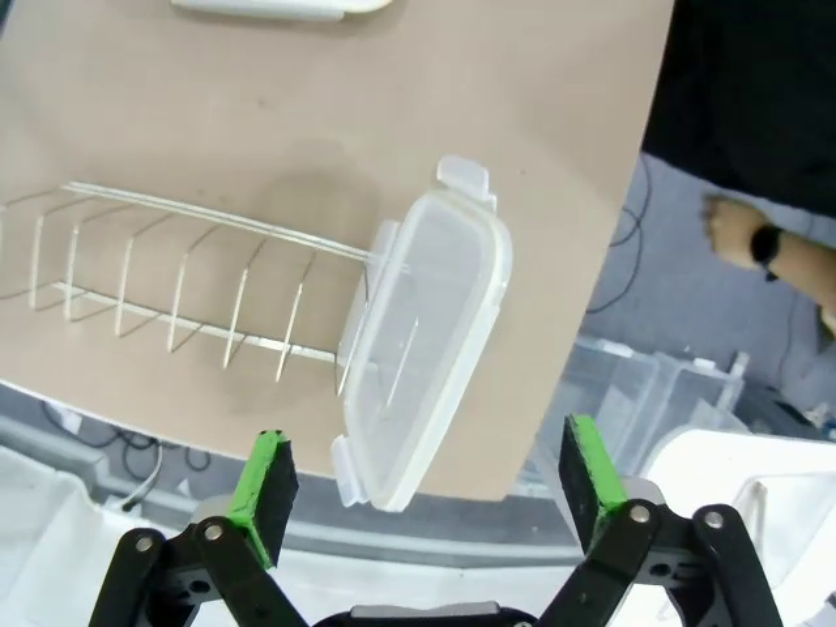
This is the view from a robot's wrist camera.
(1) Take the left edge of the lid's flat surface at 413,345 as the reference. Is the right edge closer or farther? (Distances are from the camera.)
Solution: closer
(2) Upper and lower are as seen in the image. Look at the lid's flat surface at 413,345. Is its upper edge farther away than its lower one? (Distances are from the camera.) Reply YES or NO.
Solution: YES
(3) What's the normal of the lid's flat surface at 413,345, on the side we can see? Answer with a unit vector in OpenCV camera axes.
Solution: [-0.90, -0.24, -0.36]
